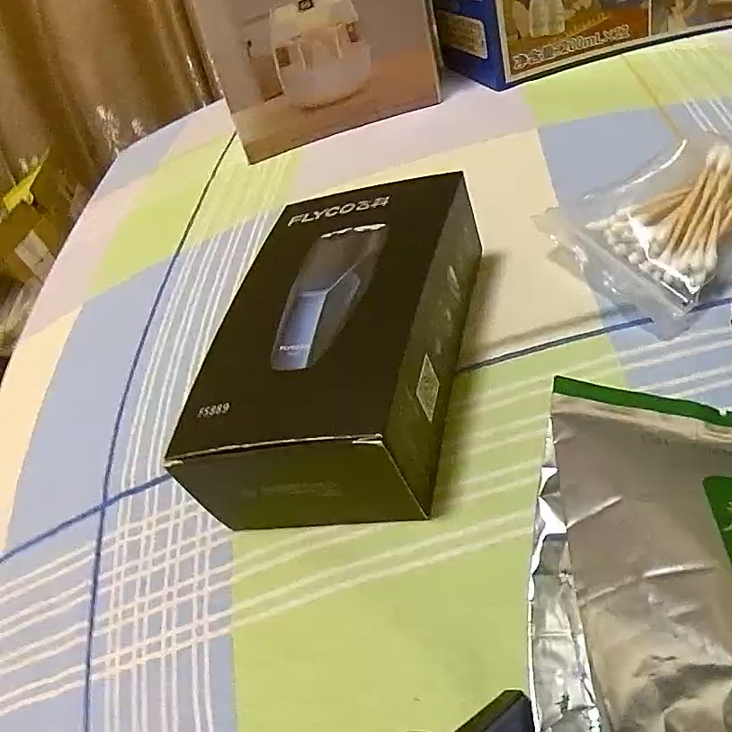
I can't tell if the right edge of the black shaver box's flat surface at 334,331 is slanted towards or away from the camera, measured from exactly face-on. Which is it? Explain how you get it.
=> Normal (right, down, forward): [-0.34, -0.66, -0.67]
Result: towards
